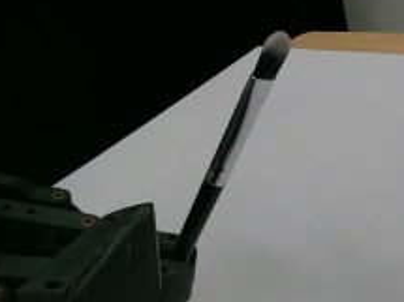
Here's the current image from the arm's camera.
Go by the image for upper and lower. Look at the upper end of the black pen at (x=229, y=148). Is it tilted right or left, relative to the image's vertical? Right
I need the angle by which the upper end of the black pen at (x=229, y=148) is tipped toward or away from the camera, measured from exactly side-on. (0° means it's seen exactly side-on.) Toward by 34 degrees
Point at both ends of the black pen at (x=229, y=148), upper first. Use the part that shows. (x=283, y=32) and (x=177, y=260)
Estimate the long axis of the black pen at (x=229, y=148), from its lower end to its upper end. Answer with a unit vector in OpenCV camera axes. x=0.32, y=-0.77, z=-0.55
